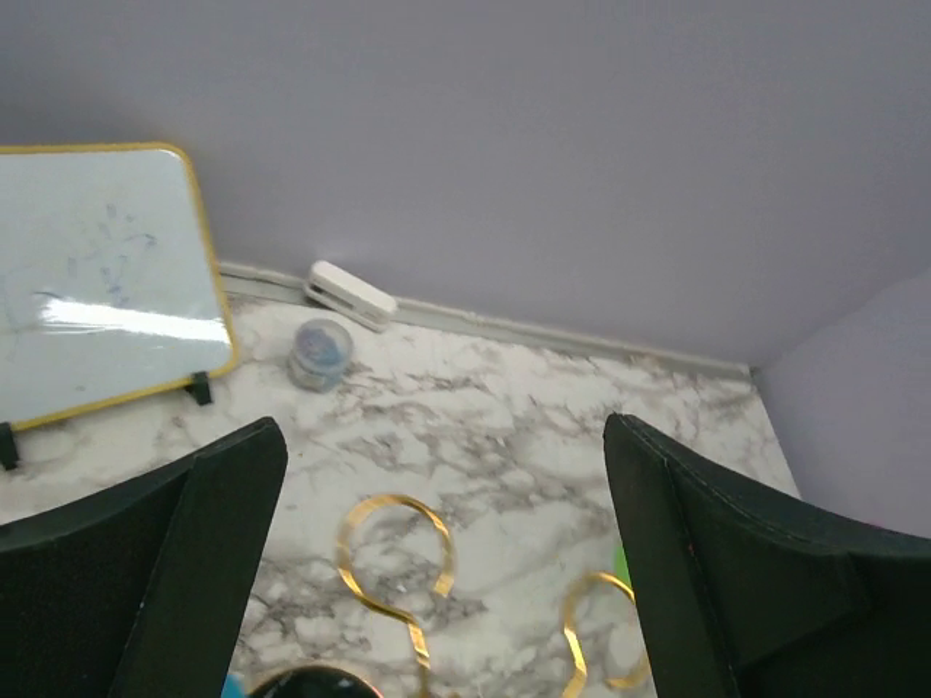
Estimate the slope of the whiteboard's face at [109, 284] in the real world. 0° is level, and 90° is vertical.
33°

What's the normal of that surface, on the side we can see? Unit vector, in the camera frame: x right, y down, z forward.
x=0.63, y=0.01, z=-0.78

